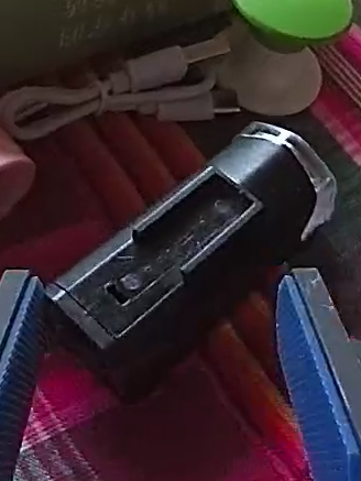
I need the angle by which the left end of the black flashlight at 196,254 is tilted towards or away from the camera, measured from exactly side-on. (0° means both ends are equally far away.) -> 25° towards
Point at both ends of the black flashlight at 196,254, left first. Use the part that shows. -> 78,357 and 312,148
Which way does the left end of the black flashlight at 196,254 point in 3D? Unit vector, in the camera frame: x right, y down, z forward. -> [-0.69, 0.60, -0.39]
